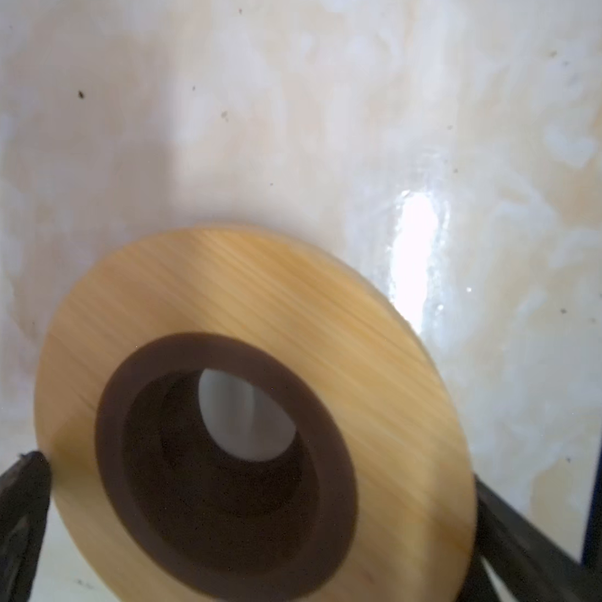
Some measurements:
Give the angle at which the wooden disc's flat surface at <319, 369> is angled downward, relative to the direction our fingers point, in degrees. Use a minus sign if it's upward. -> -19
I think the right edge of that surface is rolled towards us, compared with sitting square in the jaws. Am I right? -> Yes
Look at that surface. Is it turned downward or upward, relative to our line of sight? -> Downward
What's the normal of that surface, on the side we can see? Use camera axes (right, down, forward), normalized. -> (-0.02, 0.24, -0.97)
